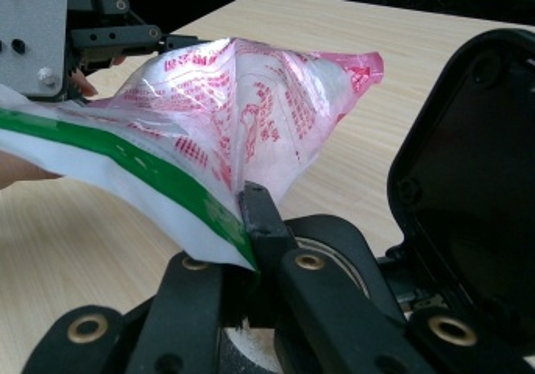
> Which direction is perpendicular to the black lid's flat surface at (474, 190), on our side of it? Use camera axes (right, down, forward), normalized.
(-0.97, 0.07, -0.23)
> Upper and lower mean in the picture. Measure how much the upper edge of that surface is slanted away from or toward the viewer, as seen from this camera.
6 deg toward the viewer
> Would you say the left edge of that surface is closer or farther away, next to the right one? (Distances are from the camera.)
farther away
